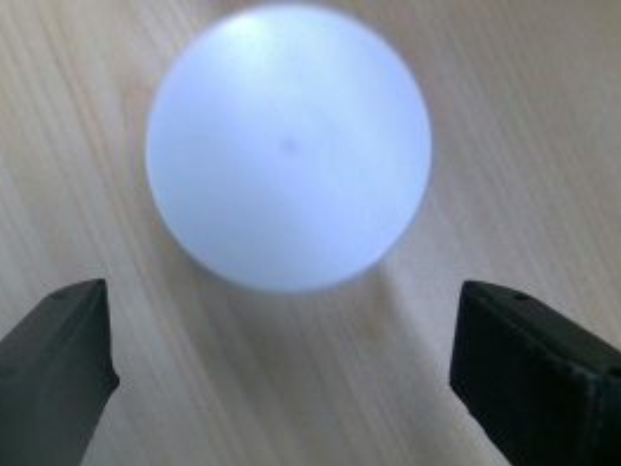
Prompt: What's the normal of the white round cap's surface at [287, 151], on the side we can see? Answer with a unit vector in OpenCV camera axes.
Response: x=0.14, y=-0.03, z=-0.99

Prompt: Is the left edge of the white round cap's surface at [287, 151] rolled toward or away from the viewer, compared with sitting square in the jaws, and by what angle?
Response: 0°

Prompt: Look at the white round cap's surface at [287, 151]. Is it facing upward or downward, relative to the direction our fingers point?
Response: Upward

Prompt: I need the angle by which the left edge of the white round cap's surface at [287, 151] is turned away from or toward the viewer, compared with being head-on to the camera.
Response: 6° toward the viewer

